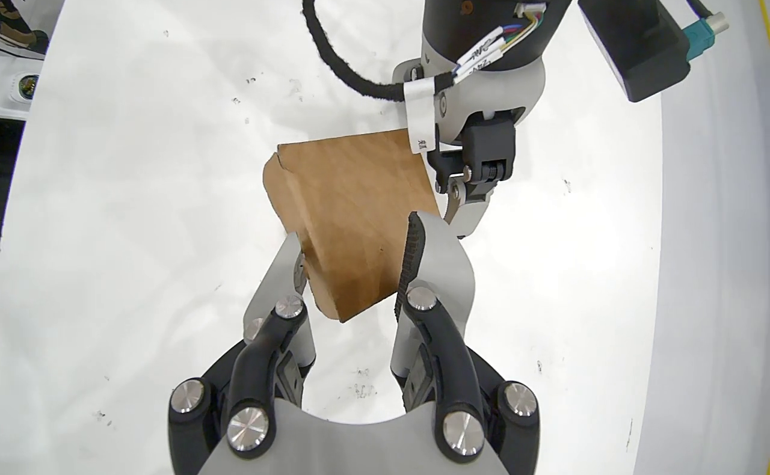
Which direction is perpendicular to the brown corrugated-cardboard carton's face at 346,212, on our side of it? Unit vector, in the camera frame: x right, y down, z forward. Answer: [0.49, -0.01, -0.87]
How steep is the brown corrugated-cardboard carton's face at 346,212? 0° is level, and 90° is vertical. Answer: 16 degrees
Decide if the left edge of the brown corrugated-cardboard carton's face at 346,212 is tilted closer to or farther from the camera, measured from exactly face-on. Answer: Closer to the camera
